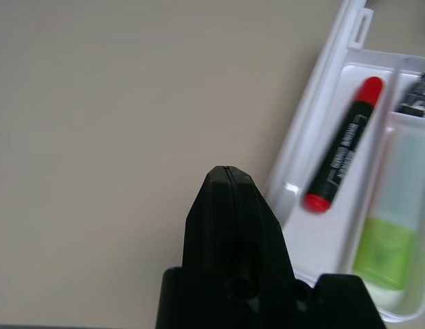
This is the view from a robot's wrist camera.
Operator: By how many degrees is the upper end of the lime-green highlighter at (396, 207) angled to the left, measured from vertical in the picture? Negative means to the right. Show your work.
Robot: Ends: upper (413, 128); lower (378, 286)
Result: -12
